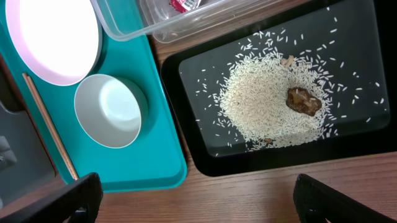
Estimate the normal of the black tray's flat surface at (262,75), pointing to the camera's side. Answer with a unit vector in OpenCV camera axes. (-0.27, 0.30, -0.92)
